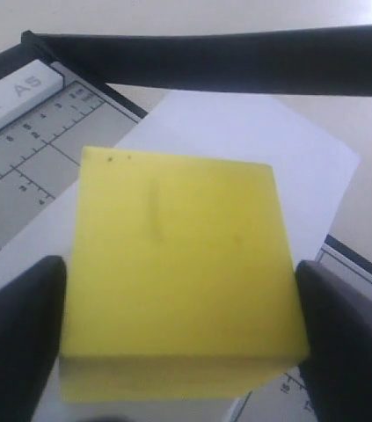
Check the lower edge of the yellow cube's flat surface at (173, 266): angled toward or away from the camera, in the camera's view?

toward

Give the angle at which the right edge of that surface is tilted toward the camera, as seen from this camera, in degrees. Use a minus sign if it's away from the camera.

-13

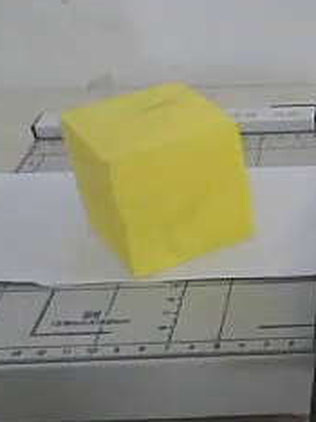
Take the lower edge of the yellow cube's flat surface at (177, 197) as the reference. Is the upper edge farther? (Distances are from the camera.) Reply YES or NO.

NO

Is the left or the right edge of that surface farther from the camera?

right

